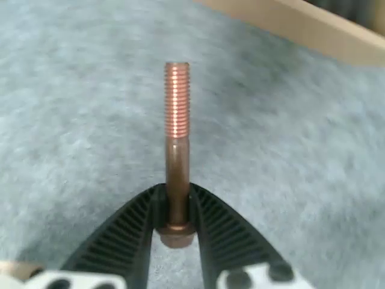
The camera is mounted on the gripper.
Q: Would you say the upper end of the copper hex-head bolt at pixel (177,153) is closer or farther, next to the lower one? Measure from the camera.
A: closer
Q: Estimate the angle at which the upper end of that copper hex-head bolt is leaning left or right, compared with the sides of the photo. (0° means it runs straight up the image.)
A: 1 deg right
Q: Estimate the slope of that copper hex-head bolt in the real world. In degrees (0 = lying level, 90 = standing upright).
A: 0 deg
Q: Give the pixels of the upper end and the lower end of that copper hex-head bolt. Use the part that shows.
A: (179,62) and (176,247)
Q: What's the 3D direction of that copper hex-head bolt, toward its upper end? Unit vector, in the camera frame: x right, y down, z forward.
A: (0.03, -0.97, -0.26)
